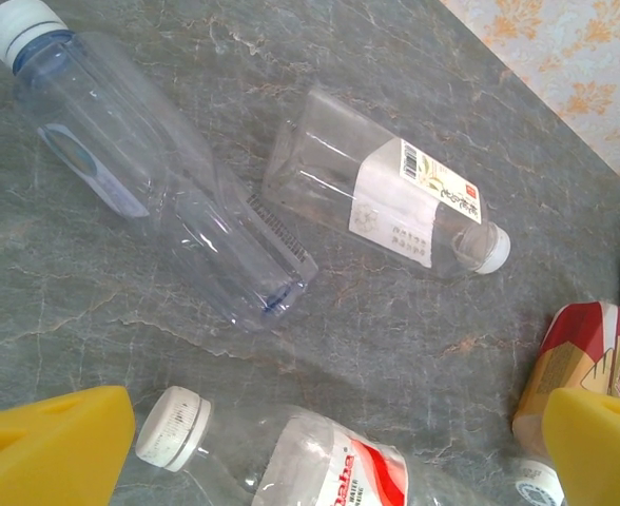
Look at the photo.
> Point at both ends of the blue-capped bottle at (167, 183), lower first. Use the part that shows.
(287, 311) and (0, 5)
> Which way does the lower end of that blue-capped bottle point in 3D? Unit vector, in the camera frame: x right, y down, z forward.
[0.65, 0.73, 0.20]
